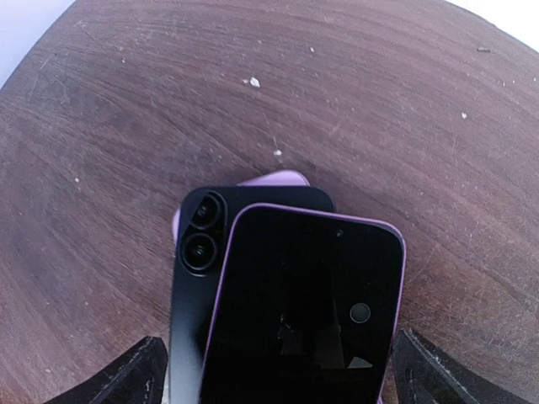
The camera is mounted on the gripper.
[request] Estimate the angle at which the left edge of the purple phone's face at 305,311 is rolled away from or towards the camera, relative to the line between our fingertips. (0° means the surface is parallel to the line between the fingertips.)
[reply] 6 degrees away from the camera.
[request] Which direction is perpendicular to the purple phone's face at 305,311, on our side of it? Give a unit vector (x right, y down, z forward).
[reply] [-0.14, -0.29, -0.95]
